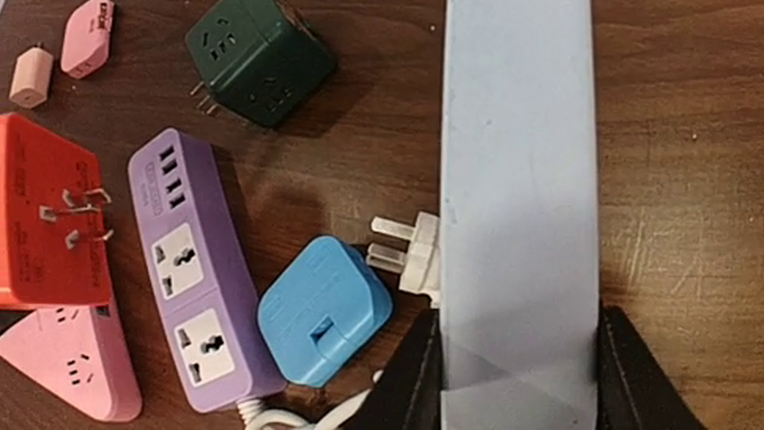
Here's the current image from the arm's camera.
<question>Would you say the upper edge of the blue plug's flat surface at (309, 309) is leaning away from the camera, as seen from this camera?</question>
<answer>Yes</answer>
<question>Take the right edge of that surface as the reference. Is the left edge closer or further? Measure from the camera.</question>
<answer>Further</answer>
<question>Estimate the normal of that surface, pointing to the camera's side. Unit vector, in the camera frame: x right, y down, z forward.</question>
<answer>x=-0.57, y=-0.33, z=-0.75</answer>
